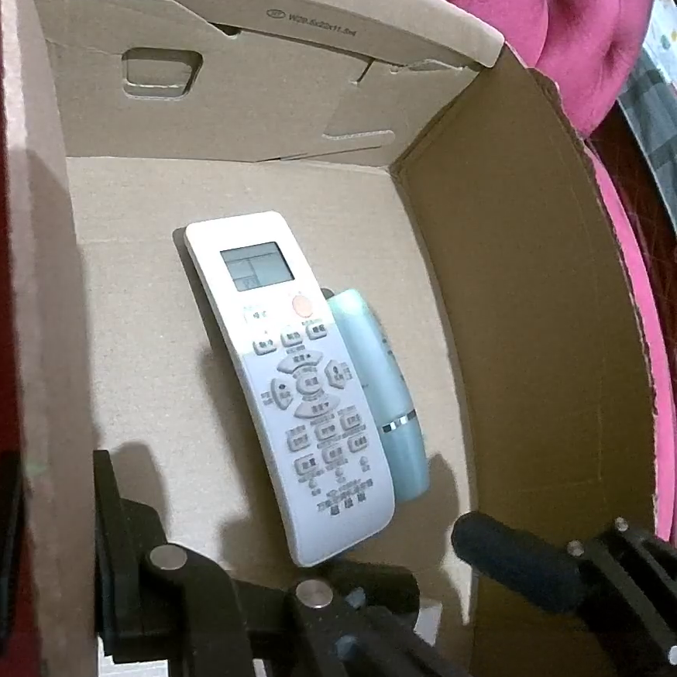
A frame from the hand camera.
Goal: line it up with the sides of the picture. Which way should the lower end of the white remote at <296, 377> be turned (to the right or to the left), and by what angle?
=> turn it 21 degrees left
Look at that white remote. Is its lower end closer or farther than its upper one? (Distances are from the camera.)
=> closer
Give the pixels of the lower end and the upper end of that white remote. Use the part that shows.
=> <350, 552> and <220, 209>
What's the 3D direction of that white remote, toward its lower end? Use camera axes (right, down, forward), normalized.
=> x=0.41, y=0.89, z=-0.19
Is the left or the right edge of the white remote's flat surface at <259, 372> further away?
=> right
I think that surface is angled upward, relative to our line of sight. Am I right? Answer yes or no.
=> yes
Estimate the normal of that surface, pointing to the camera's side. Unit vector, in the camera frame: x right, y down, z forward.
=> x=0.50, y=-0.39, z=-0.77
